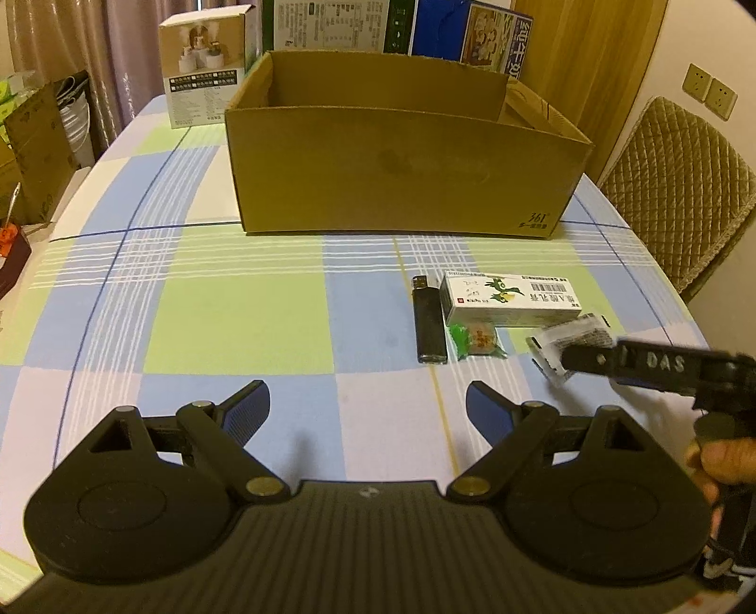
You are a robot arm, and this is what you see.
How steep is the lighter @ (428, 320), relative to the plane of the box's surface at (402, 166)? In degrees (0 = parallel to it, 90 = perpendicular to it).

85 deg

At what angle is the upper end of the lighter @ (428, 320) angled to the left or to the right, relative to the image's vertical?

7 deg left

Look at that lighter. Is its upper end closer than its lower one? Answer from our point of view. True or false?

false

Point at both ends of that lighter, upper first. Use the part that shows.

(422, 275) and (434, 365)

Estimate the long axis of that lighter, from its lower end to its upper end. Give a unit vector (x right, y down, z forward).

(-0.03, -0.81, 0.58)

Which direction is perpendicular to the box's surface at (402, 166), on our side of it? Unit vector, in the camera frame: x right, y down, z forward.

(0.11, 0.82, -0.56)

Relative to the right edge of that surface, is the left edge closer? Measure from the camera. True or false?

true

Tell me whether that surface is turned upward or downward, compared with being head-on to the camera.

down

